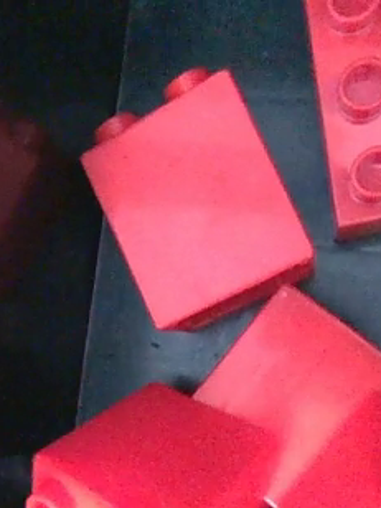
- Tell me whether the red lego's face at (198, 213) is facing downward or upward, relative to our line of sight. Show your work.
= Normal (right, down, forward): x=-0.17, y=-0.13, z=-0.98
Result: Up
